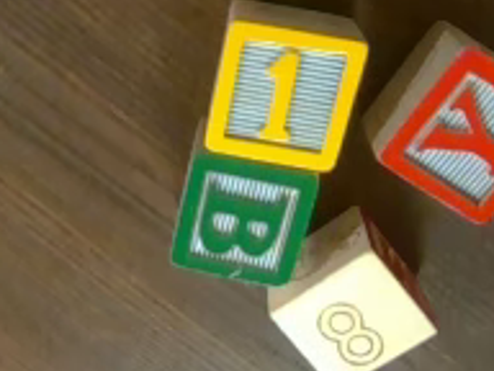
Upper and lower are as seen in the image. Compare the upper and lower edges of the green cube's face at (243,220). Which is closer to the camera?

upper

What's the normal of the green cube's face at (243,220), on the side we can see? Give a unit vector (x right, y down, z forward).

(-0.04, 0.35, -0.93)

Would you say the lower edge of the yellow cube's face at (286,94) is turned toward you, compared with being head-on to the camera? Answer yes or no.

no

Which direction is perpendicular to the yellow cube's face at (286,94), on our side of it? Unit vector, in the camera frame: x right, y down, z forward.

(0.02, 0.34, -0.94)

